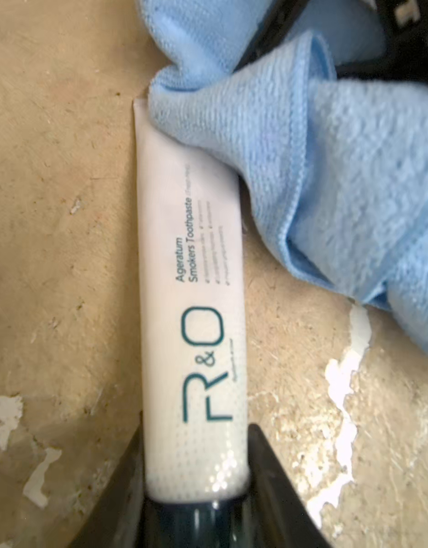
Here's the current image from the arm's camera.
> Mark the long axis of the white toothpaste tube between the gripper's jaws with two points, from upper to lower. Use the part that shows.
174,97 and 204,502
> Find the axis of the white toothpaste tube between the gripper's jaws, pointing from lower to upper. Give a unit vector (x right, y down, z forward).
[-0.11, -0.86, 0.49]
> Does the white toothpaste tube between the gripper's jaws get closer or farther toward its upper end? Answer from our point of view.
farther
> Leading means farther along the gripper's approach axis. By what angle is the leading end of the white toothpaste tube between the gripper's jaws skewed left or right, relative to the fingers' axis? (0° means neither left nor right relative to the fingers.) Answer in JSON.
{"direction": "left", "degrees": 6}
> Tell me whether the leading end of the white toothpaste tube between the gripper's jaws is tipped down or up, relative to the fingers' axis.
up
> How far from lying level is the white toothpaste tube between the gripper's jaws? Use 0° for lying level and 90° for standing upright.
12 deg
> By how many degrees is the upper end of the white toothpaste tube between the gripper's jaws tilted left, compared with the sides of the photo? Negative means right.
4
